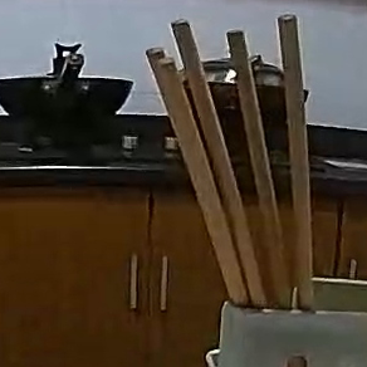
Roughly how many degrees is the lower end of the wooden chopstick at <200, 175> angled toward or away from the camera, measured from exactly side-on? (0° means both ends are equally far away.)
Away by 23°.
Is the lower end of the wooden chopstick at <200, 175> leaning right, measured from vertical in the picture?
Yep.
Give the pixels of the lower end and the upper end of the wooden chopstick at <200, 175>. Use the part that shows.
<241, 305> and <157, 46>
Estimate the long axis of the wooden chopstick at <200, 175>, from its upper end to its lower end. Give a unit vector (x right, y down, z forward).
x=0.28, y=0.88, z=0.38
